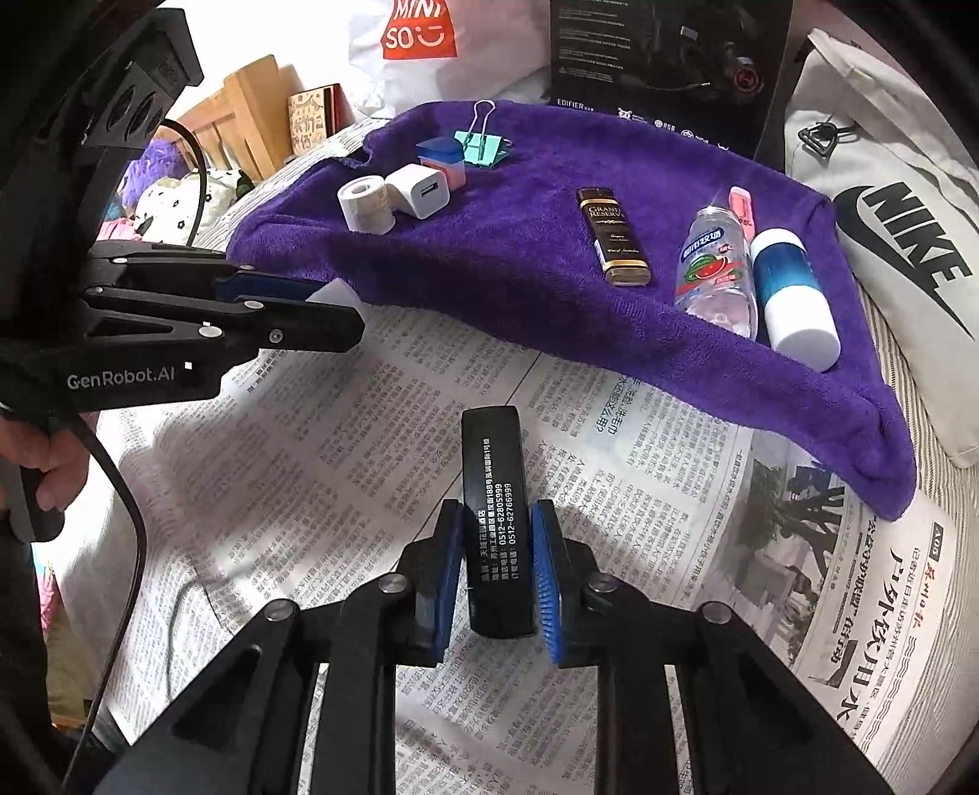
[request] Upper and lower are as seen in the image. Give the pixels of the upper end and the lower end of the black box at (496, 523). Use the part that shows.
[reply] (489, 406) and (502, 638)
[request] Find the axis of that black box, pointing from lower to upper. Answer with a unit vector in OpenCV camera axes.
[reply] x=-0.05, y=-0.88, z=0.47
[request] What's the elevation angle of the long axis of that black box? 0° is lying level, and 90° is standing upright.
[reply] 1 degree
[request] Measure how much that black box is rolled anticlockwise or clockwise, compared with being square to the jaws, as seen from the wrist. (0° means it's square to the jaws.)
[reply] 4 degrees anticlockwise
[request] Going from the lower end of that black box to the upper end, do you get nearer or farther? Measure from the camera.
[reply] farther
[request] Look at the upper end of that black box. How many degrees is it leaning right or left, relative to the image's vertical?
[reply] 3 degrees left
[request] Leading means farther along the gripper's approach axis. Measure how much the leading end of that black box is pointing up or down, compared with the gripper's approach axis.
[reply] 50 degrees up
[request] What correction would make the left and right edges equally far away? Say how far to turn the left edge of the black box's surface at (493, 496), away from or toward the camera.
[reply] turn it 4 degrees toward the camera
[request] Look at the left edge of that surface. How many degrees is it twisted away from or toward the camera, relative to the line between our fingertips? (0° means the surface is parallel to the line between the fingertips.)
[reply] 3 degrees away
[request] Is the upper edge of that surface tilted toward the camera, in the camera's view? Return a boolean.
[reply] false
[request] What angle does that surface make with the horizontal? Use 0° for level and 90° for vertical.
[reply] 1 degree
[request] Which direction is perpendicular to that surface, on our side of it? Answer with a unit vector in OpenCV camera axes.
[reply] x=-0.07, y=-0.49, z=-0.87
